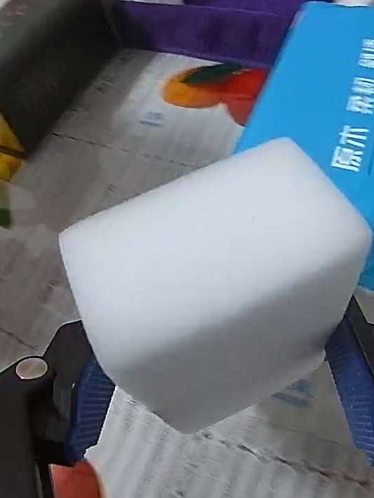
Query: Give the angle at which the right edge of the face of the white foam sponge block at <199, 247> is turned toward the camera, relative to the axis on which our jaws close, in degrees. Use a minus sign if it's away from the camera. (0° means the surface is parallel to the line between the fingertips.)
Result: 6
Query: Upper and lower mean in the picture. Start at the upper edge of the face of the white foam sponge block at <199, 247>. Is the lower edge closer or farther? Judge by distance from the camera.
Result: Closer.
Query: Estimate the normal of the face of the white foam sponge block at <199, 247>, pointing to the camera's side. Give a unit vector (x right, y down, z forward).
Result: (-0.17, -0.50, -0.85)
